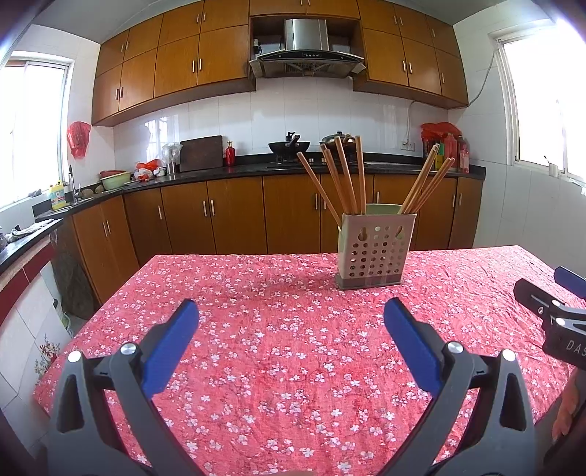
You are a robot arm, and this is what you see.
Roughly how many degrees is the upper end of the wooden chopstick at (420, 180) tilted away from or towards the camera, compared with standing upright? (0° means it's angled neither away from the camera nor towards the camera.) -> 0°
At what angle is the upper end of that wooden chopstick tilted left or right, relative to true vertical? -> right by 22°
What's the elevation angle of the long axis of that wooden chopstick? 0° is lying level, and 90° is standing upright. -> 68°
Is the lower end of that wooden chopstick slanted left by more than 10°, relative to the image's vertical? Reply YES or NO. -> YES
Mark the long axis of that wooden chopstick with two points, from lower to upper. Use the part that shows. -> (401, 215) and (437, 144)
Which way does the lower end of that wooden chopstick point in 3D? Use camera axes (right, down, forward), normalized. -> [-0.29, 0.79, 0.54]
